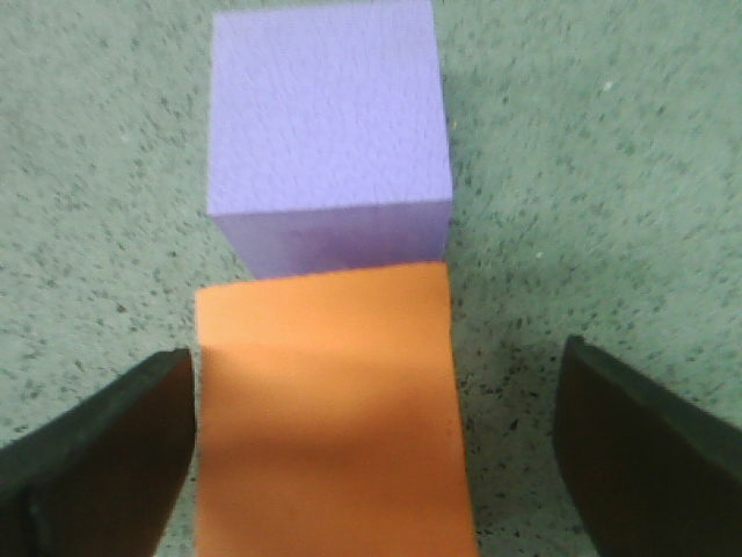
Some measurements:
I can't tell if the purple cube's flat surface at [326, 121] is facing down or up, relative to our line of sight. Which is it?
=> up
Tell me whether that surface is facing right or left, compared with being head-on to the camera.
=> left
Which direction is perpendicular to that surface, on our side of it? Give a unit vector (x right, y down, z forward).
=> [-0.07, -0.30, -0.95]
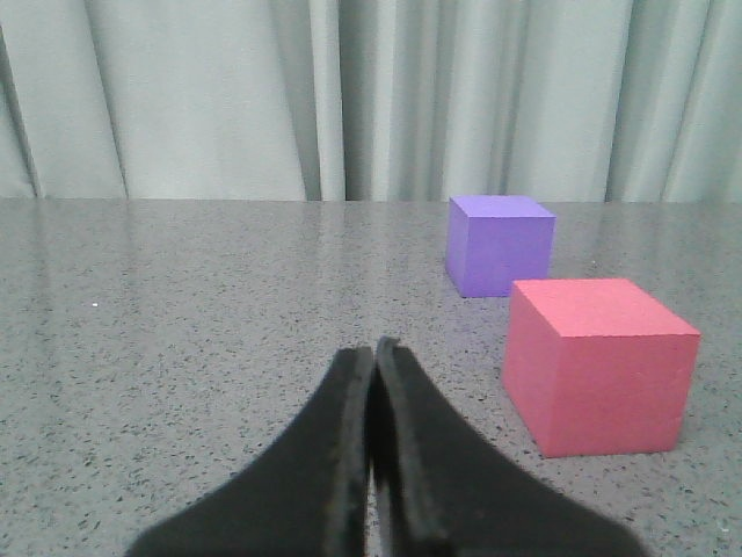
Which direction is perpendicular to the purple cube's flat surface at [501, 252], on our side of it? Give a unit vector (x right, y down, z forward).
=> [0.06, 0.38, -0.92]
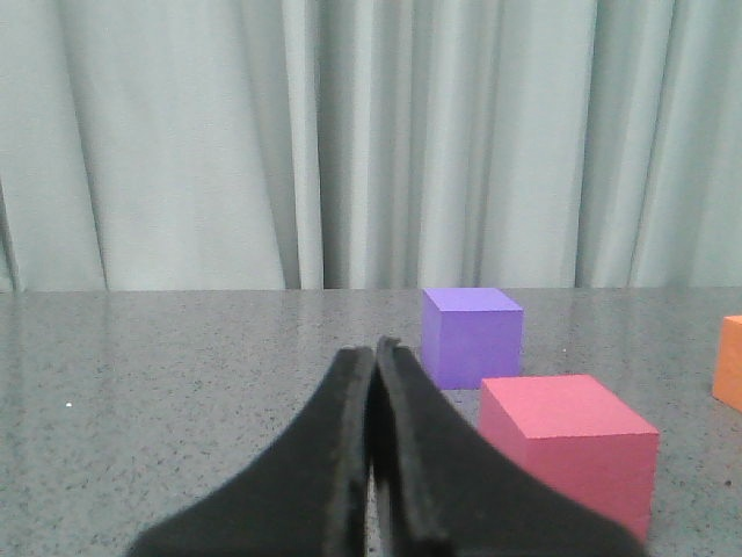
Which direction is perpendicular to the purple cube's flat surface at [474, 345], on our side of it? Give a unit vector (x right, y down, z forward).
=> [0.10, 0.25, -0.96]
